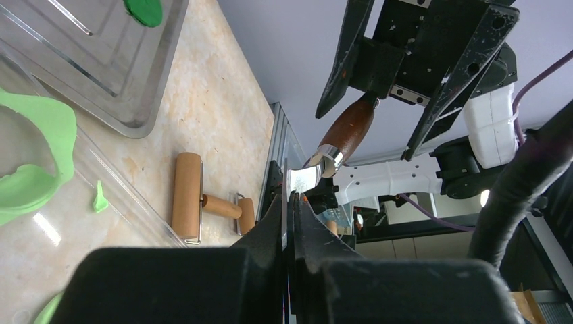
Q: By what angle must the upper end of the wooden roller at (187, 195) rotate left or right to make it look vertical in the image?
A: turn it left by 2 degrees
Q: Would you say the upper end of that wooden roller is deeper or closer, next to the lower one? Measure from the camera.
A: deeper
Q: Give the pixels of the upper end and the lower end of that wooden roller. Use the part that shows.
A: (189, 152) and (186, 239)
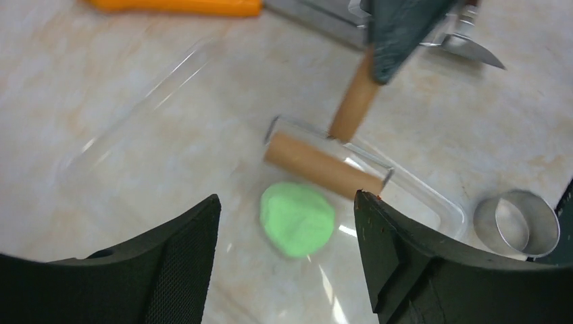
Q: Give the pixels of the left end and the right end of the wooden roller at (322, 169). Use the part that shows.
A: (268, 145) and (379, 195)
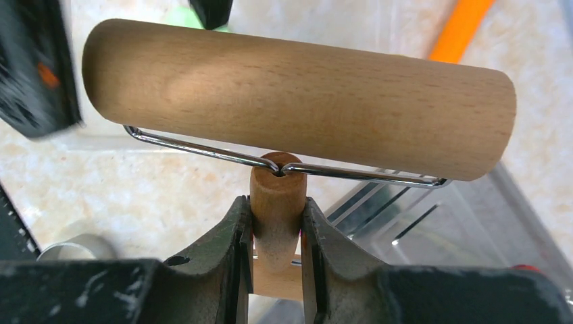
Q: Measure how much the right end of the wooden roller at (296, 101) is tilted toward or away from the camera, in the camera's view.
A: toward the camera by 5 degrees
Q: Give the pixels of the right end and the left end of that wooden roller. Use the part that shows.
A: (511, 135) and (82, 69)
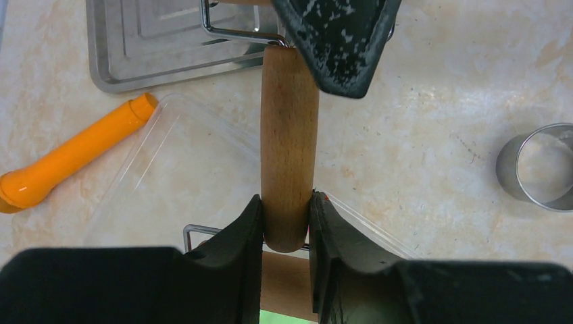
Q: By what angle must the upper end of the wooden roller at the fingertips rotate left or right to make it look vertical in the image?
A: turn it left by 1 degree
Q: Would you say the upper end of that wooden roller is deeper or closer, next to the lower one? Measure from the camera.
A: closer
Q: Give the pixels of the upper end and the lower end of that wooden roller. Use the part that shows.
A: (288, 46) and (285, 252)
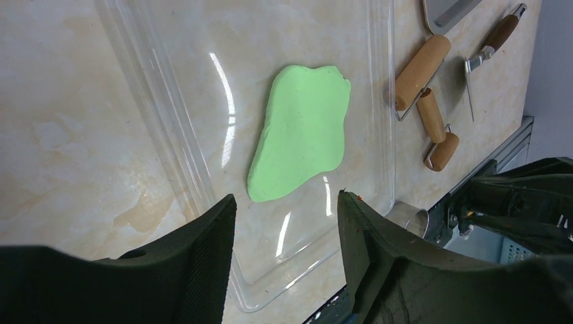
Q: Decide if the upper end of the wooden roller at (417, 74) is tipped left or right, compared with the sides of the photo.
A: right
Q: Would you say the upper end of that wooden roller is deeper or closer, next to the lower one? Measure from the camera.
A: deeper
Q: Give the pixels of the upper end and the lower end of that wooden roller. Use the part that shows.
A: (442, 35) and (395, 109)
